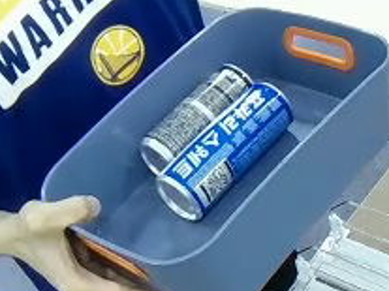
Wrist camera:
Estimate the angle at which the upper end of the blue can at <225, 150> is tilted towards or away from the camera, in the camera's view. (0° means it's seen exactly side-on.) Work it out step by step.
Ends: upper <283, 95>; lower <170, 208>
Axis, lower to upper (right, down, forward): x=0.66, y=-0.66, z=0.36
Result: Away from the camera by 23°.
